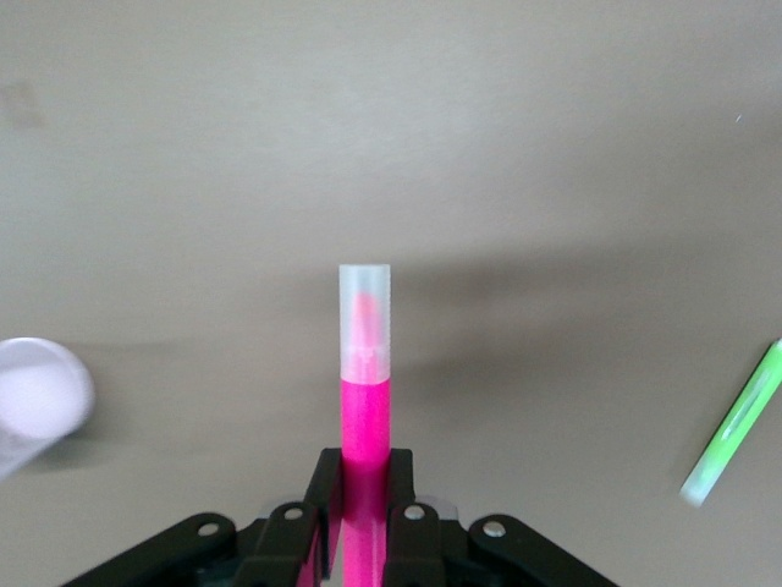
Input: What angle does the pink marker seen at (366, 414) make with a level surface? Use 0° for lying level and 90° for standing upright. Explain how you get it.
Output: Ends: upper (367, 265); lower (366, 586)
Axis, lower to upper (right, down, forward): [0.01, -1.00, -0.04]
Up: [-0.05, 0.22, -0.97]
Result: 10 degrees
